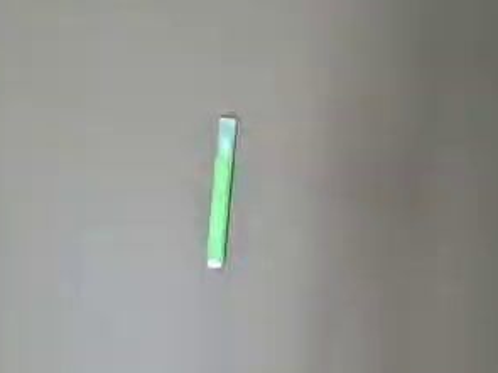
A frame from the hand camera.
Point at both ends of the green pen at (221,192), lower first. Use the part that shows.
(215,269) and (228,115)
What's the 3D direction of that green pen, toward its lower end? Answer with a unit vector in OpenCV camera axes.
x=-0.09, y=1.00, z=0.03
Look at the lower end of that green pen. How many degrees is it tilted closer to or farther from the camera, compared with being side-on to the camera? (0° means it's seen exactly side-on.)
Farther from the camera by 3°
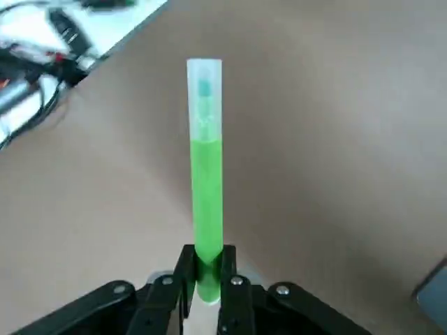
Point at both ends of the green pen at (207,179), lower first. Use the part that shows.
(211,302) and (203,58)
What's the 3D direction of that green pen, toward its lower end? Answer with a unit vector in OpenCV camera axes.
x=0.01, y=0.97, z=0.26
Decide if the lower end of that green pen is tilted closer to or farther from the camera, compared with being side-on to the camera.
Farther from the camera
